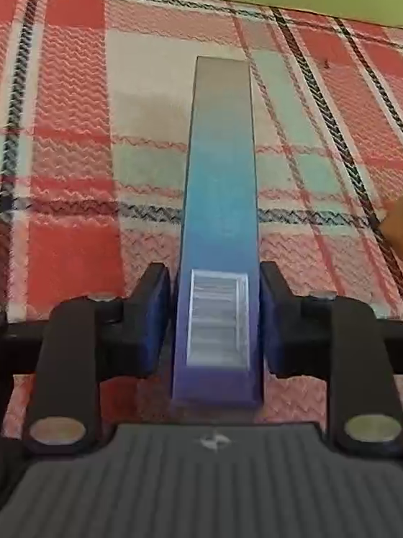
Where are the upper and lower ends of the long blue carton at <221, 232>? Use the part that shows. <223, 57> and <217, 405>
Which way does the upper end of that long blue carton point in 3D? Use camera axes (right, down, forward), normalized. (0.04, -0.81, 0.58)
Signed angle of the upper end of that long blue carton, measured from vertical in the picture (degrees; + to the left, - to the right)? -1
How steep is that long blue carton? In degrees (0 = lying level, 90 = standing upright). 2°
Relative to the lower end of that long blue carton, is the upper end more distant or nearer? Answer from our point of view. more distant
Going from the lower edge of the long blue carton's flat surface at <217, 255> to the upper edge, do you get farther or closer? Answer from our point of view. farther
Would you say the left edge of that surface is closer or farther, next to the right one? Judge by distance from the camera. closer
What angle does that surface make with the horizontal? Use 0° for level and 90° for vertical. 10°
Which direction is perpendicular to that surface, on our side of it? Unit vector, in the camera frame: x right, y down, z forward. (0.09, -0.57, -0.81)
